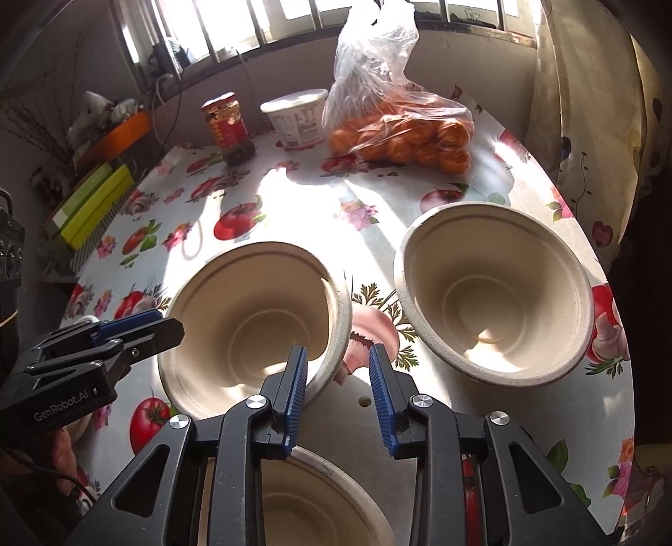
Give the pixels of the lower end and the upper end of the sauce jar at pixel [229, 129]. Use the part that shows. [243, 162] and [217, 97]
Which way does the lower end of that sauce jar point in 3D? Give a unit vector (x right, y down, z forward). (0.18, 0.63, 0.75)
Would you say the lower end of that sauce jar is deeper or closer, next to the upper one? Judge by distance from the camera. Deeper
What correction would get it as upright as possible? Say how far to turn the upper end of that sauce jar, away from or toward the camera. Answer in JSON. {"turn": "none", "degrees": 0}
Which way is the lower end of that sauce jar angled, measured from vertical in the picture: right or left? Right
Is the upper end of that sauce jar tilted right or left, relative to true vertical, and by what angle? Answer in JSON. {"direction": "right", "degrees": 1}
